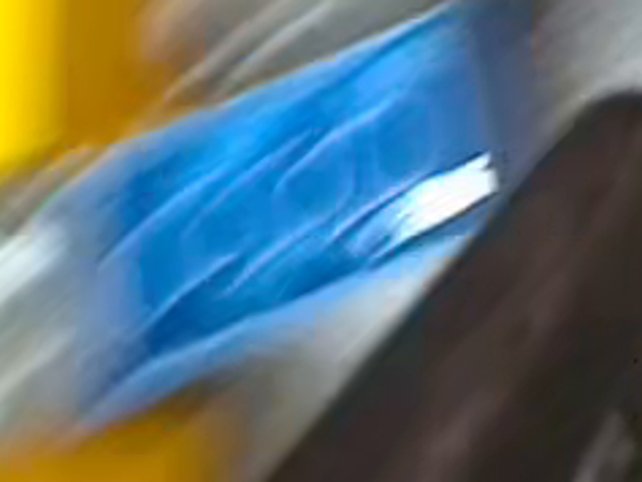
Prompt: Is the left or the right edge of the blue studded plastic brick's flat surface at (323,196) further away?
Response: left

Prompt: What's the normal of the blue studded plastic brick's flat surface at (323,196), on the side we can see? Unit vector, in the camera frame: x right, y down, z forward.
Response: [-0.59, 0.16, -0.79]

